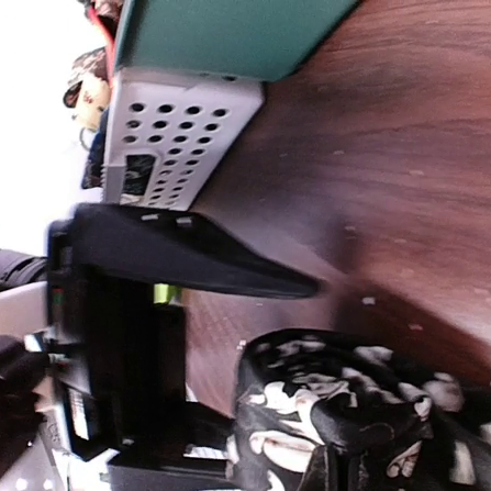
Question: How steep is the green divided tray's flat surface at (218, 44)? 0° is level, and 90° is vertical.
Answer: 84 deg

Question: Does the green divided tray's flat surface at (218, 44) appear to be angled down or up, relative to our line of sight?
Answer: down

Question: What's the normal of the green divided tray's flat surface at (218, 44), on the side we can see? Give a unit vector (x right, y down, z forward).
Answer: (0.17, 0.97, -0.19)

